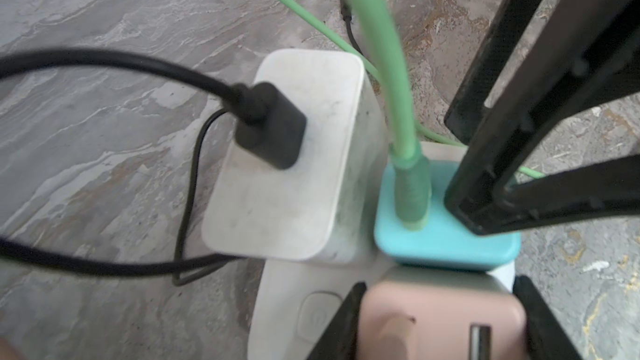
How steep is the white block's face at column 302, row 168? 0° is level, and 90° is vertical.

1°

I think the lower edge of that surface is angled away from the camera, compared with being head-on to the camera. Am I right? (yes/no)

no

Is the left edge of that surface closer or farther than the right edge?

farther

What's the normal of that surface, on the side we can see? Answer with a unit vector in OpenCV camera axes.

[-0.32, -0.25, -0.91]

